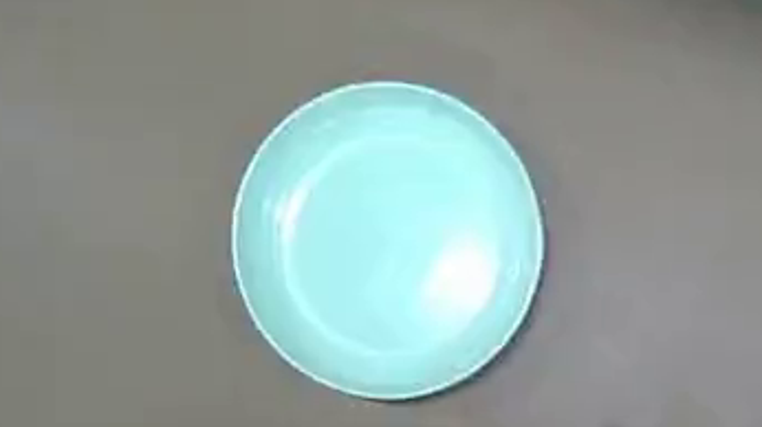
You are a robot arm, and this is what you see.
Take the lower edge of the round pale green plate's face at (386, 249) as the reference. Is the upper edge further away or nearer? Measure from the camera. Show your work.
Normal (right, down, forward): (-0.26, -0.21, -0.94)
Result: Further away.
